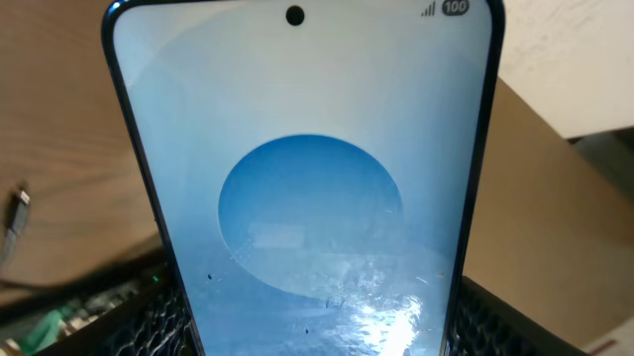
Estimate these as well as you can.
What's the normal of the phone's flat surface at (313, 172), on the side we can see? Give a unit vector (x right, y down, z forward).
x=-0.04, y=0.39, z=-0.92
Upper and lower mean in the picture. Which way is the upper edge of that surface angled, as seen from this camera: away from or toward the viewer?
toward the viewer
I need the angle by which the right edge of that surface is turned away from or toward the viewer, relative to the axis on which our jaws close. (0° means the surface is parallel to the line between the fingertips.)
toward the viewer by 2°
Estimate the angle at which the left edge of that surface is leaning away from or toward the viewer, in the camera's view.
away from the viewer by 3°
